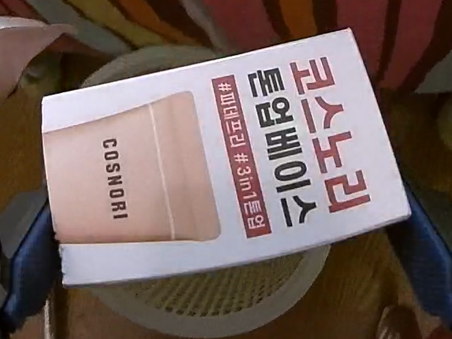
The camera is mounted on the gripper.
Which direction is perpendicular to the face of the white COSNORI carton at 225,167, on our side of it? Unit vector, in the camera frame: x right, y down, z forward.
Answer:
x=-0.08, y=-0.13, z=-0.99
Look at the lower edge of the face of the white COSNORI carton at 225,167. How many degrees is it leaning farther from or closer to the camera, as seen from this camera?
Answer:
Closer to the camera by 8°.
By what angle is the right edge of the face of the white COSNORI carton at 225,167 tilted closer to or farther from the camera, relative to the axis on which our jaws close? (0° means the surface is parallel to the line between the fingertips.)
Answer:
Closer to the camera by 4°.
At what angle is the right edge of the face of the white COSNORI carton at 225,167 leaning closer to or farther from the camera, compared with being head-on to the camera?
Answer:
Closer to the camera by 5°.
